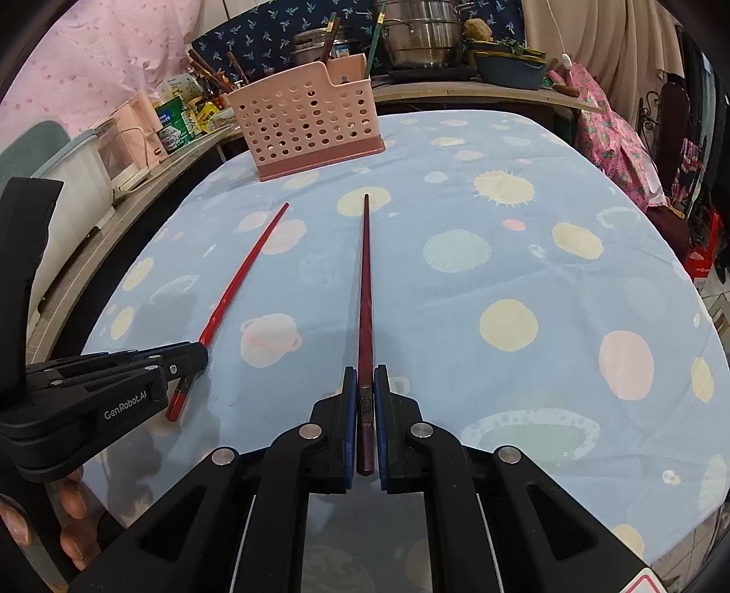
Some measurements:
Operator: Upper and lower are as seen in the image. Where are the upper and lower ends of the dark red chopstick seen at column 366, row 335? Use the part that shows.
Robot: column 365, row 194 and column 366, row 475
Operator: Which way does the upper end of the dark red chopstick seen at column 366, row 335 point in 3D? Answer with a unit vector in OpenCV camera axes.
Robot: x=0.00, y=-0.66, z=0.75
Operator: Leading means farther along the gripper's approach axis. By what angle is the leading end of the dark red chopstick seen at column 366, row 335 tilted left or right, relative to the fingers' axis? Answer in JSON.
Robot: {"direction": "none", "degrees": 0}
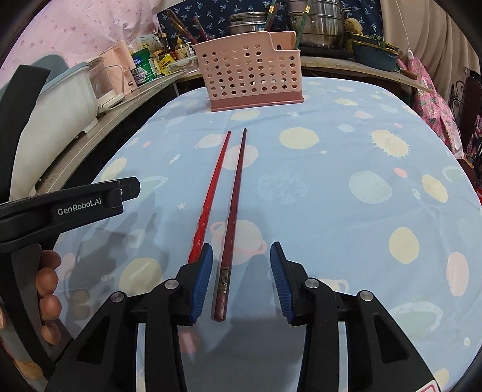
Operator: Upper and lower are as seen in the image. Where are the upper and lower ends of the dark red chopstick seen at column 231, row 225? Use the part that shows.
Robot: column 245, row 128 and column 219, row 321
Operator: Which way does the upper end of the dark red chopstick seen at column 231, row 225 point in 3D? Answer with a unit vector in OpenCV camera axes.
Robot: x=0.08, y=-0.74, z=0.66
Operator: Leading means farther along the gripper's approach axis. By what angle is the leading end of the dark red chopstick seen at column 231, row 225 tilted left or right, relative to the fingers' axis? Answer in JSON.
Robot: {"direction": "right", "degrees": 6}
